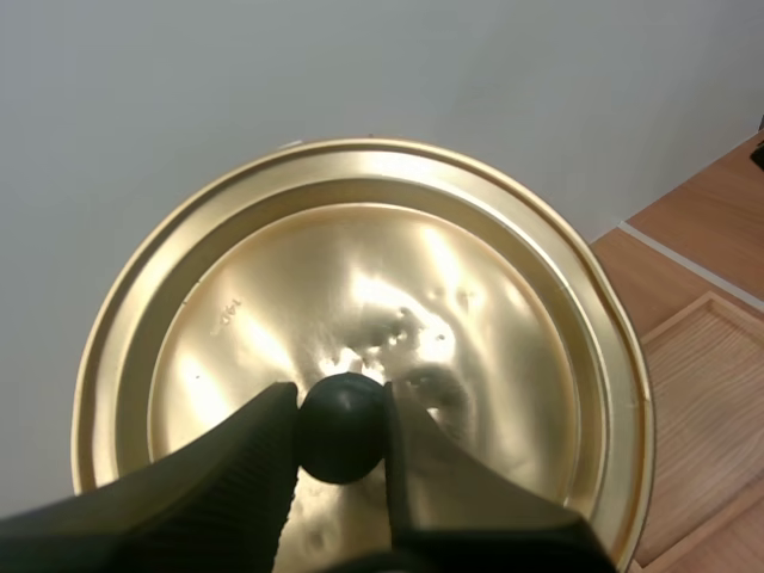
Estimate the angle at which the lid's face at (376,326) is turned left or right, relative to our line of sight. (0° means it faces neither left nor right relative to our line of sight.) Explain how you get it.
Normal (right, down, forward): x=-0.09, y=-0.14, z=-0.99
Result: 6° left
